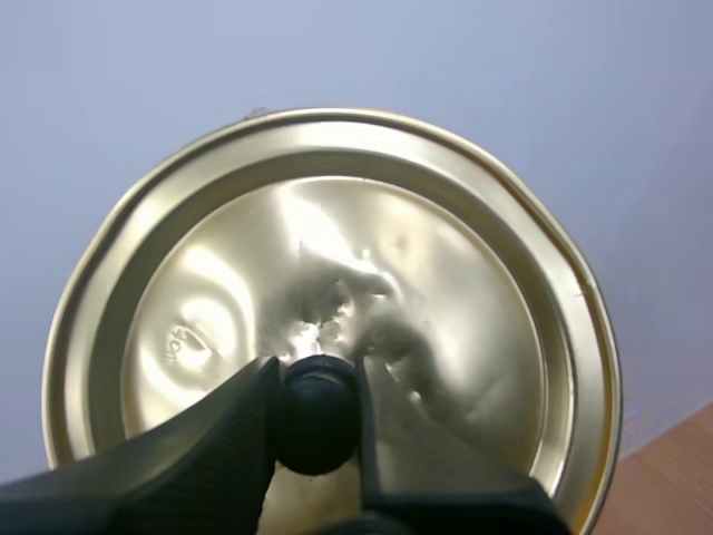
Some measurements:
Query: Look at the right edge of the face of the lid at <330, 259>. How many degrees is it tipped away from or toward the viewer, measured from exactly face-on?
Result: Toward by 7°
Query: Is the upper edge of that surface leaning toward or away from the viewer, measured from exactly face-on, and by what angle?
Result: Away by 1°
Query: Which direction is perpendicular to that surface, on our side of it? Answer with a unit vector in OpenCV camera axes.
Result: [-0.07, -0.01, -1.00]
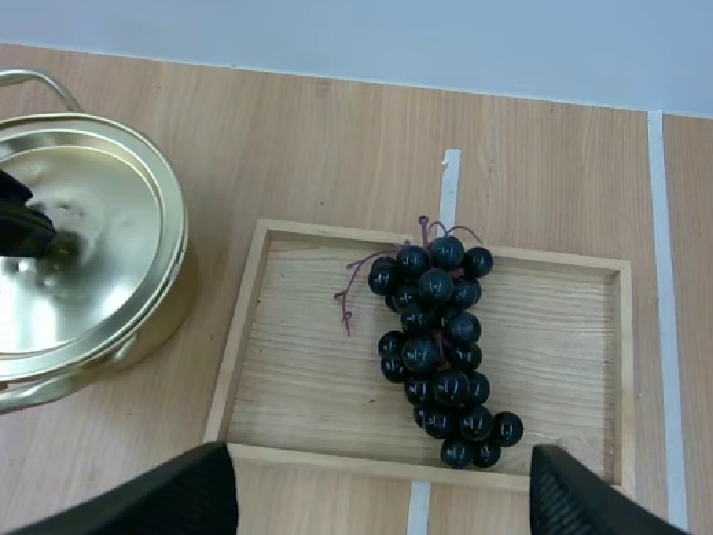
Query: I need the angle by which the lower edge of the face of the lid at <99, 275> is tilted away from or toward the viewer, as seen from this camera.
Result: Toward by 27°
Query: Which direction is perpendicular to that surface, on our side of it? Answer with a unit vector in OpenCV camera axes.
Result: [-0.06, -0.43, -0.90]
